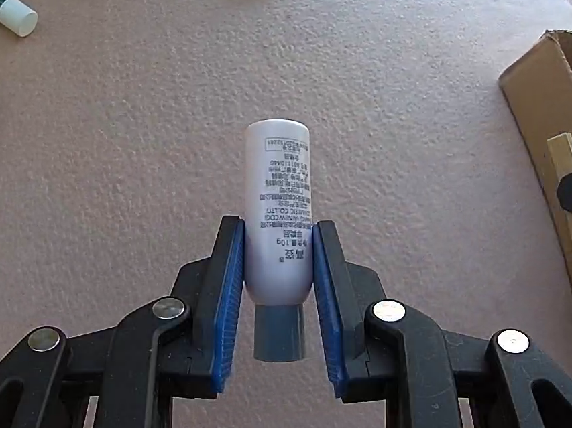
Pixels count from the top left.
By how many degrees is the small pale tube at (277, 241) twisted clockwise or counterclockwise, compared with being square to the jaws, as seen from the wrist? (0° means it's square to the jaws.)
CCW by 1 degree
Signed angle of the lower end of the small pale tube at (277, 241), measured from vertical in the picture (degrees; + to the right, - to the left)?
1
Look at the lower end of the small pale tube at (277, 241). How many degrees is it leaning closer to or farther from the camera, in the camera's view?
closer by 1 degree
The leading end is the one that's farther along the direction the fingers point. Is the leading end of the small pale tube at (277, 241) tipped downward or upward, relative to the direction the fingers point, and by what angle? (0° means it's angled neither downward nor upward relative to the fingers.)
up by 57 degrees
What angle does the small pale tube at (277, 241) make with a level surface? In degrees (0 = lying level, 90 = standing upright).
10 degrees
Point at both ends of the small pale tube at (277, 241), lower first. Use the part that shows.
(279, 361) and (276, 119)
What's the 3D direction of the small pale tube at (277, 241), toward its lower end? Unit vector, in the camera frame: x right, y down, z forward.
x=0.01, y=1.00, z=-0.09
